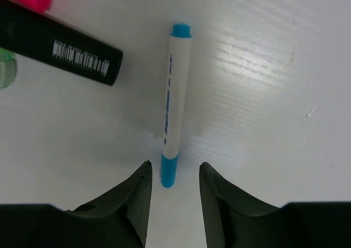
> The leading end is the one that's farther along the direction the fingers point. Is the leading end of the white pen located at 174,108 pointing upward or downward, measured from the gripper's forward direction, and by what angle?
67 deg upward.
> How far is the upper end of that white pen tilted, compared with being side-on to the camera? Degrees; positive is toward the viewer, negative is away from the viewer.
22
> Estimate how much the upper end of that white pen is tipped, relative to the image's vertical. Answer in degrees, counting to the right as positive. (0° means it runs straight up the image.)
5
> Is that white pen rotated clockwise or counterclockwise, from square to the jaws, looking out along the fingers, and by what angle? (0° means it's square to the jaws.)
6 deg clockwise.
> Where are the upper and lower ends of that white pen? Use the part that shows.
182,23 and 166,187
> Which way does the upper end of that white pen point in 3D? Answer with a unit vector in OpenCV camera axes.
[0.09, -0.91, -0.40]
